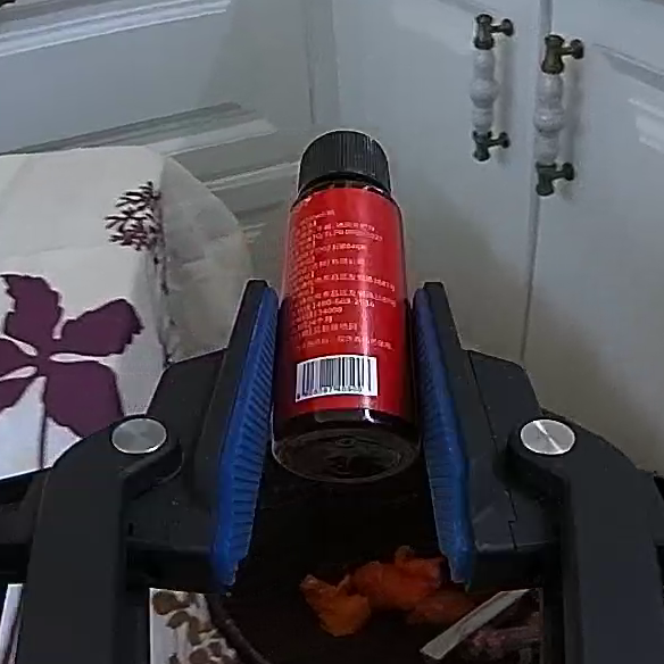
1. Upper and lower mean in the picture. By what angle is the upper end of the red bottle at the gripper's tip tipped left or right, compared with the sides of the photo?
0°
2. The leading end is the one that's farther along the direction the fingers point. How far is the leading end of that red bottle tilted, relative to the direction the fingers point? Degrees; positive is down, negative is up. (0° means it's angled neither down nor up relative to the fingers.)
-27
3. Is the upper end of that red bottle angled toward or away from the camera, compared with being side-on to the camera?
away
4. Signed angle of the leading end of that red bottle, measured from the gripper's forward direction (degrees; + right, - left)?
0
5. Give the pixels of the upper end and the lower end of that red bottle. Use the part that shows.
(346, 131) and (348, 481)
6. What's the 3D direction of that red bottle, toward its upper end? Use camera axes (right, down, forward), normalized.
[0.01, -0.85, 0.52]
